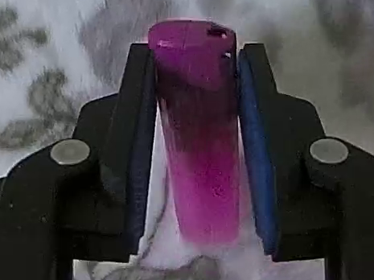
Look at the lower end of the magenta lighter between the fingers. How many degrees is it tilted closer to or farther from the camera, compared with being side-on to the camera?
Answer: 38 degrees farther.
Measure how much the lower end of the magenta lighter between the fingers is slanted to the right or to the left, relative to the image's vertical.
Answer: 5 degrees right.
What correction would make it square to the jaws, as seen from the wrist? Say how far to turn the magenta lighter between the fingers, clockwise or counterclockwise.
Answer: Turn it 5 degrees CW.
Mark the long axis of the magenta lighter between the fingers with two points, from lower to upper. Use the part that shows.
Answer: column 210, row 248 and column 191, row 18
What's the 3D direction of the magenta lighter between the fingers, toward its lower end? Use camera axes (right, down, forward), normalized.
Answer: (0.08, 0.80, 0.59)
